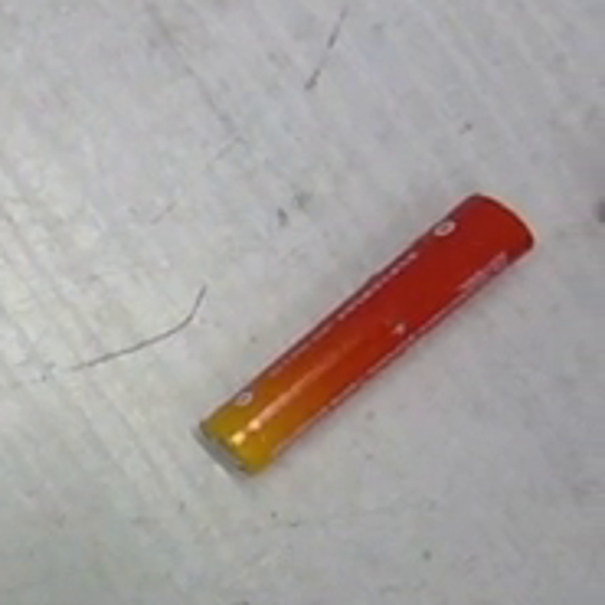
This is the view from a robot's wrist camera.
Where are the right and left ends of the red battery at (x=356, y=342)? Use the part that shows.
(x=510, y=212) and (x=222, y=457)
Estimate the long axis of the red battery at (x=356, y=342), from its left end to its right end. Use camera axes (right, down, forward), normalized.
x=0.70, y=-0.68, z=0.22
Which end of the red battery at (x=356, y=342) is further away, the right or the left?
Right
